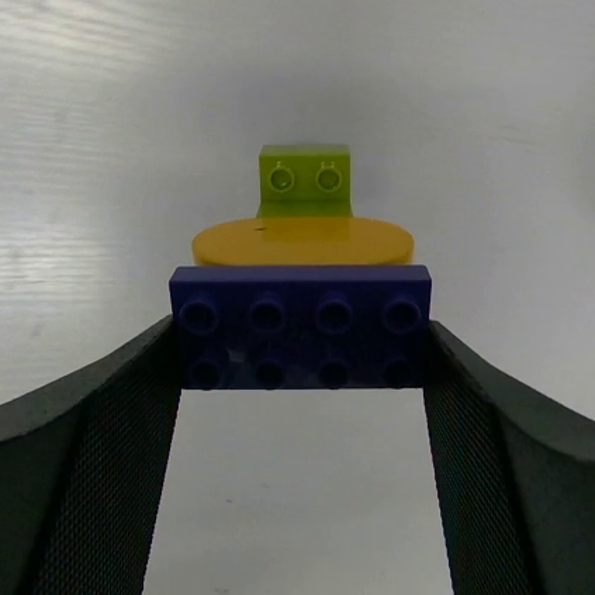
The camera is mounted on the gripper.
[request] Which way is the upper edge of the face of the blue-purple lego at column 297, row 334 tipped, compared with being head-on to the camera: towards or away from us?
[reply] towards
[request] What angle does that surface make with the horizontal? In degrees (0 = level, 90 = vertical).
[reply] 15 deg
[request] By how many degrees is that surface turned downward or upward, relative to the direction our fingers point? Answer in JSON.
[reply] {"direction": "up", "degrees": 32}
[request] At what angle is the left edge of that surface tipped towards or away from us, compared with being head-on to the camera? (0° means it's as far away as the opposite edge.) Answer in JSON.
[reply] {"direction": "away", "degrees": 2}
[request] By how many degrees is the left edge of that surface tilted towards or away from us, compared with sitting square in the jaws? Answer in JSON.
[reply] {"direction": "towards", "degrees": 1}
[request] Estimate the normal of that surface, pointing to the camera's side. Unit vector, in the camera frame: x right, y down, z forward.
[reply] x=-0.03, y=0.38, z=-0.92
